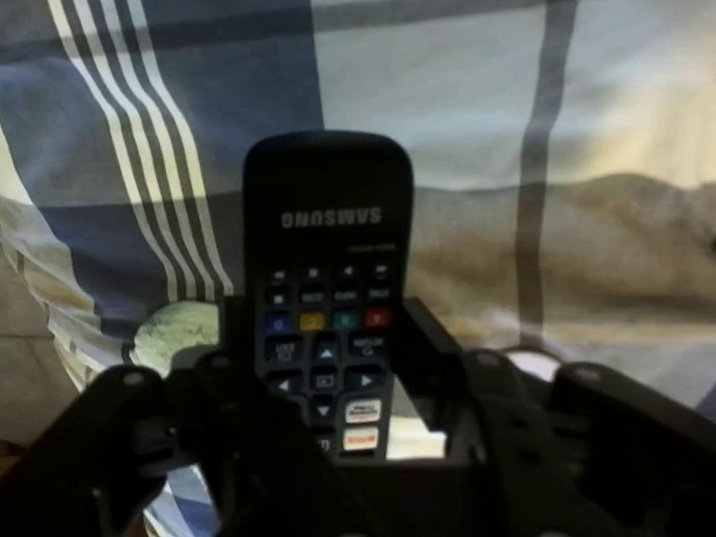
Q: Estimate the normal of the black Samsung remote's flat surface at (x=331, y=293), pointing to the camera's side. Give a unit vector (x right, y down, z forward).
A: x=0.30, y=0.39, z=-0.87
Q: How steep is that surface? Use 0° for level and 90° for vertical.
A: 26 degrees
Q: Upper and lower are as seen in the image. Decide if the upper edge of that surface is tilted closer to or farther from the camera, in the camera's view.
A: closer to the camera
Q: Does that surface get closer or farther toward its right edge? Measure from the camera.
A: farther
